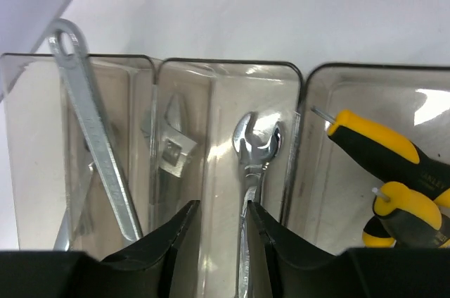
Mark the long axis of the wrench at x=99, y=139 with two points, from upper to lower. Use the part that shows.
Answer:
x=57, y=19 and x=135, y=240
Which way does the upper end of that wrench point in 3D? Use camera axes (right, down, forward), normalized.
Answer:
[-0.15, -0.92, -0.36]
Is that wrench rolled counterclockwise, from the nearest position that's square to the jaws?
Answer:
yes
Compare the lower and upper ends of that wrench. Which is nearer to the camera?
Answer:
upper
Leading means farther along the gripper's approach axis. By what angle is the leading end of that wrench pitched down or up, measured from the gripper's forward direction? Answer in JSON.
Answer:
{"direction": "up", "degrees": 66}
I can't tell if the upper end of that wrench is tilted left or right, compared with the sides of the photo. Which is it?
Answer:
left
